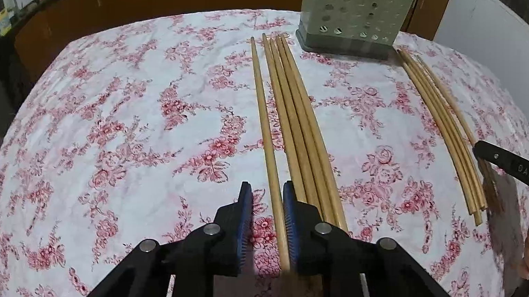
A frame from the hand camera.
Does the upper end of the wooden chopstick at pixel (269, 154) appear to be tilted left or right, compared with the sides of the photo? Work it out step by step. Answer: Ends: upper (252, 37); lower (287, 271)
Result: left
